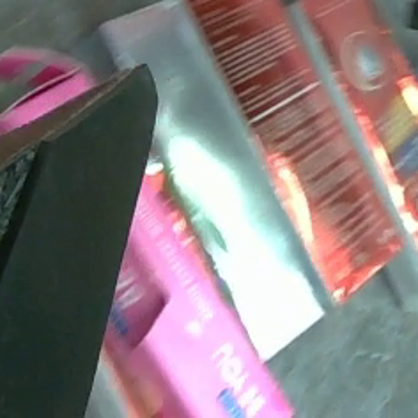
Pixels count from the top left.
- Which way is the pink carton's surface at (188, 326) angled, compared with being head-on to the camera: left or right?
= right
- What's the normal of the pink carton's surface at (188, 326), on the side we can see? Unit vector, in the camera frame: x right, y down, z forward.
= [0.42, -0.08, -0.90]
